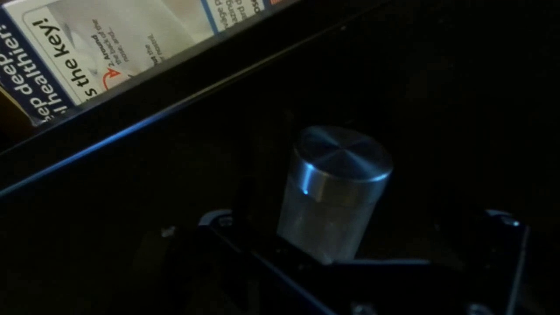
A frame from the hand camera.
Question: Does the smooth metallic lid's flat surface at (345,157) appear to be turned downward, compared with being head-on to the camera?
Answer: No

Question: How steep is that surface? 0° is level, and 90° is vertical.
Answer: 85°

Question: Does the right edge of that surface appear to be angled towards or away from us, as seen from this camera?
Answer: Away

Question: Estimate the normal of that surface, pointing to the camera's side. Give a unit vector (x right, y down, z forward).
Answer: (0.13, -0.78, -0.61)

